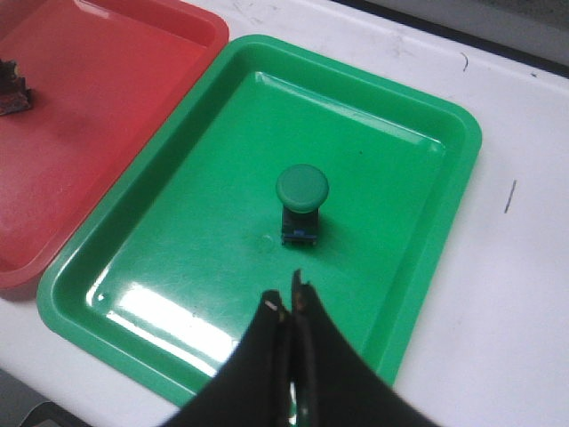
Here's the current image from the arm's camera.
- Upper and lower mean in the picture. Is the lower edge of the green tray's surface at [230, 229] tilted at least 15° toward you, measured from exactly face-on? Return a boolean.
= true
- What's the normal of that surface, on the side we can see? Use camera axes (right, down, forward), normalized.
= (0.00, -0.45, -0.89)
